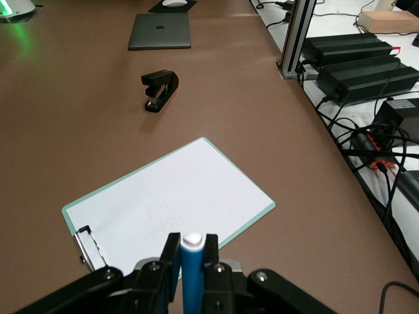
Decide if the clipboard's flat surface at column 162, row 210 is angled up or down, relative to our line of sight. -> up
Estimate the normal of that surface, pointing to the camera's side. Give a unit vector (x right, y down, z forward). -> (0.02, -0.68, -0.74)
